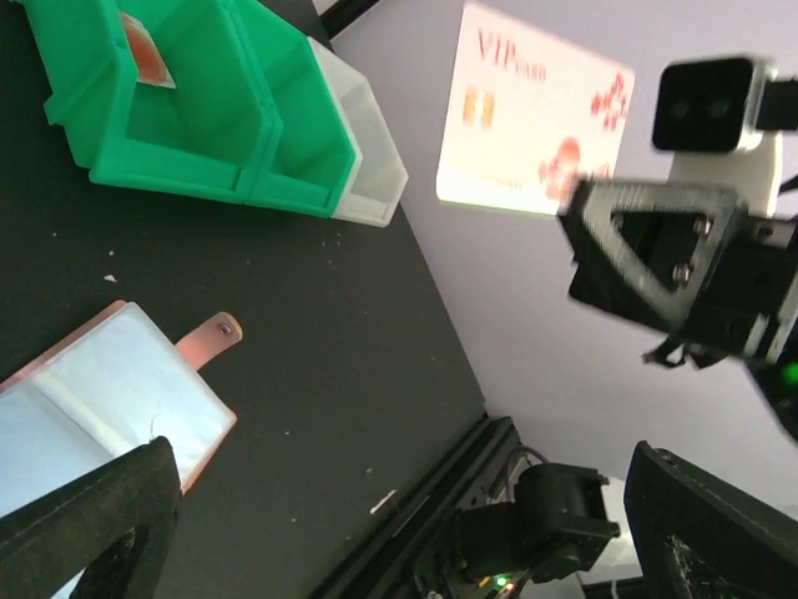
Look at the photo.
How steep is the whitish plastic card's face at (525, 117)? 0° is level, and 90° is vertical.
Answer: 46 deg
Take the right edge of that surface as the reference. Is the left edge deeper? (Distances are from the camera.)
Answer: no
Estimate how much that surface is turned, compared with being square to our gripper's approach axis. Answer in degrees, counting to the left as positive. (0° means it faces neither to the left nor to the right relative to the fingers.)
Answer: -34
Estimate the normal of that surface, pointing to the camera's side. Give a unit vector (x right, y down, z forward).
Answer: x=0.54, y=0.24, z=-0.81
